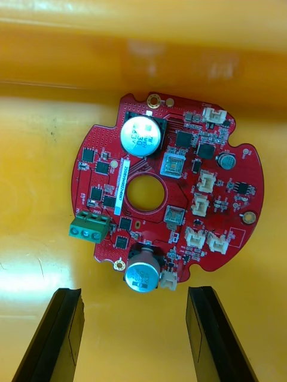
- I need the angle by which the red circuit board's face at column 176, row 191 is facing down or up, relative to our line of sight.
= 15 degrees down.
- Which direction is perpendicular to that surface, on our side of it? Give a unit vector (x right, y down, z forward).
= x=-0.09, y=0.26, z=-0.96
